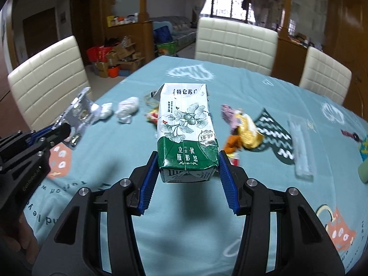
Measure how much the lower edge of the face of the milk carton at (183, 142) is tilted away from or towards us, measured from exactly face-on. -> 35 degrees towards
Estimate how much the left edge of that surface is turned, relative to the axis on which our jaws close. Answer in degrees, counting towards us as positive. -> 5
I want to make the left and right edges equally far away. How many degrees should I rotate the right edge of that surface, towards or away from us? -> turn it 5 degrees towards us
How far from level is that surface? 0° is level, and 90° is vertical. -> 5 degrees
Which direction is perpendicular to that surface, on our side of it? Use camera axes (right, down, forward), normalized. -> (0.07, -0.60, -0.80)
